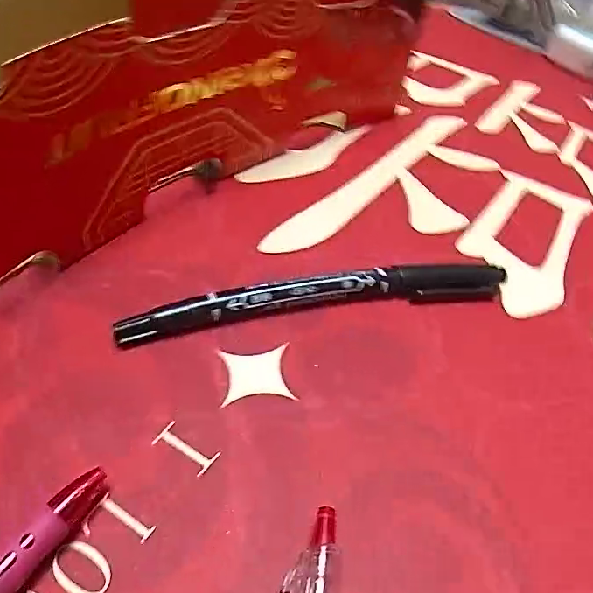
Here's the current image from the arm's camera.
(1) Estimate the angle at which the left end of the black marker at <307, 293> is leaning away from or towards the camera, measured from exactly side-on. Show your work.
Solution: Ends: left <112, 333>; right <506, 279>
Axis, right to left (right, down, forward): [-0.95, 0.15, -0.27]
Result: towards the camera by 19 degrees
